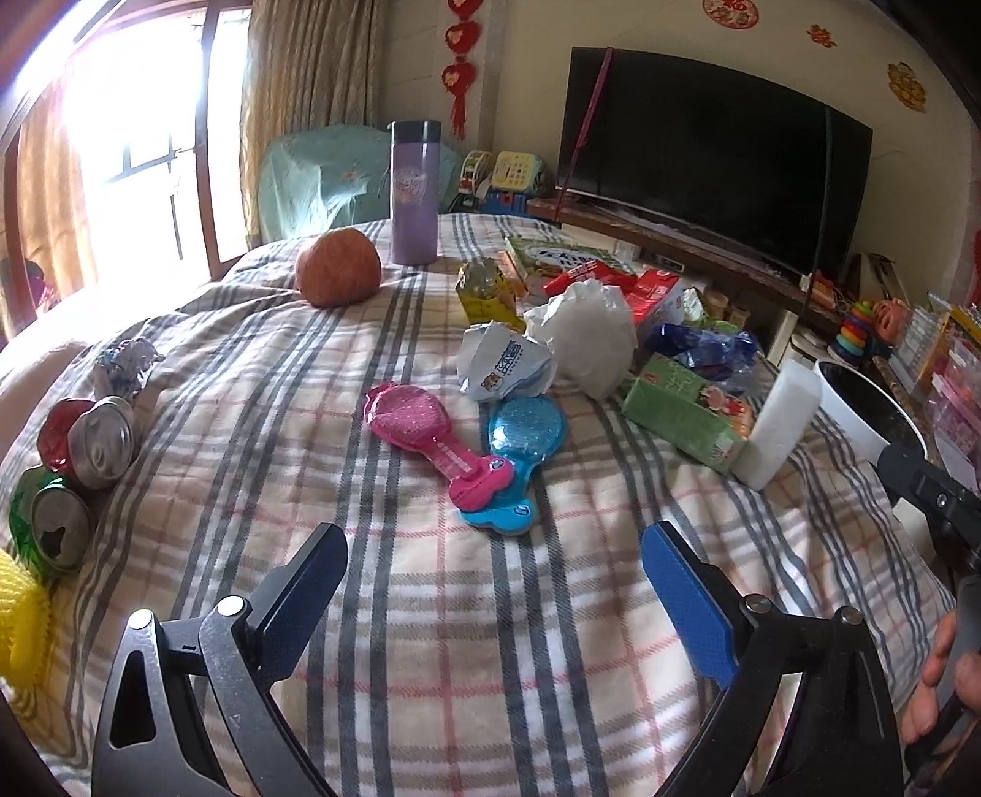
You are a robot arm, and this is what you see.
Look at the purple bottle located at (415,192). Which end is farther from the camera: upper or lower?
Lower.
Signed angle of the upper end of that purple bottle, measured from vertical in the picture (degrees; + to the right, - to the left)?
1
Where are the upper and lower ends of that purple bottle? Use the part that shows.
(417,120) and (414,265)
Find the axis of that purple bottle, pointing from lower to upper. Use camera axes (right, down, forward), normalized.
(0.08, -0.76, -0.65)
